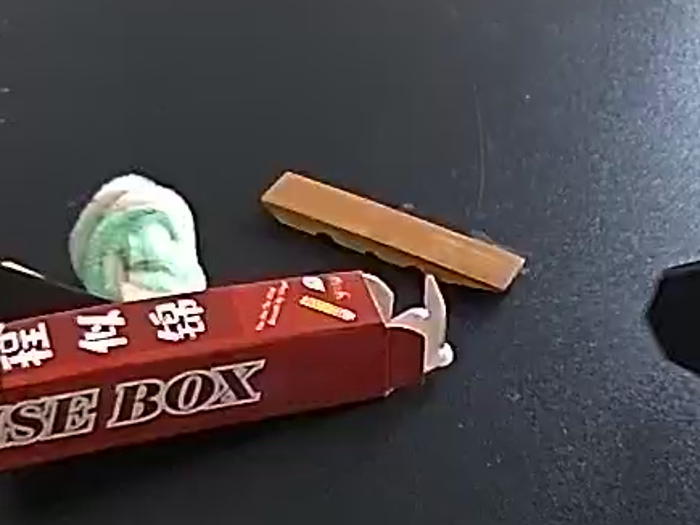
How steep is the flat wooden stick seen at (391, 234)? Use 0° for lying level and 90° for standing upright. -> 0 degrees.
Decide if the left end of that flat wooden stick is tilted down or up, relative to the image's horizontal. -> Up.
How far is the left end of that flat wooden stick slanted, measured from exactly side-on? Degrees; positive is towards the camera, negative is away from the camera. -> -18
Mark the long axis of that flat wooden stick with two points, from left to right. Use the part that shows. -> (264, 191) and (517, 281)
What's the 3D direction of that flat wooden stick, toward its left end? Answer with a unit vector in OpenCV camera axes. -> (-0.88, -0.33, 0.34)
